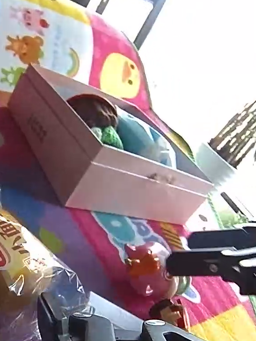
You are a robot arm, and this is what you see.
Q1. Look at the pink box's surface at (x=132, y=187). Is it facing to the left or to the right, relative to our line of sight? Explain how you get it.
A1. Normal (right, down, forward): x=0.50, y=0.59, z=-0.64
Result: right

